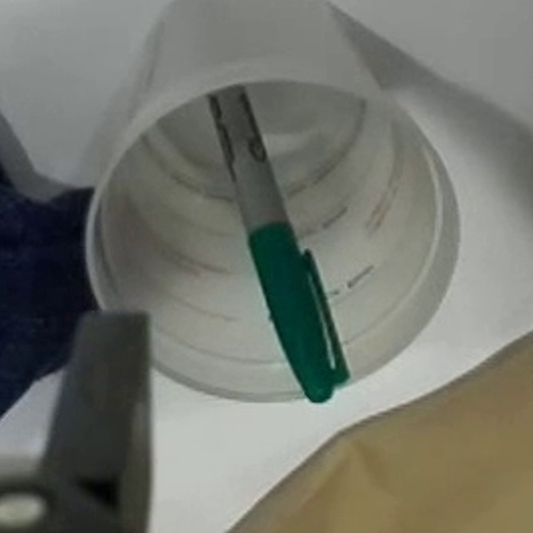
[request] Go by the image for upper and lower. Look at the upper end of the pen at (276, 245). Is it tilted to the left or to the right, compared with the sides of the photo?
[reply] To the left.
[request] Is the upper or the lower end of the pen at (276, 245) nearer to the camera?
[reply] The lower end.
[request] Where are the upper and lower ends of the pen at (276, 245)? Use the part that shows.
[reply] (222, 91) and (330, 400)
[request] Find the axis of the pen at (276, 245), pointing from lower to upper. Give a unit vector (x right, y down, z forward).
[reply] x=-0.30, y=-0.87, z=0.41
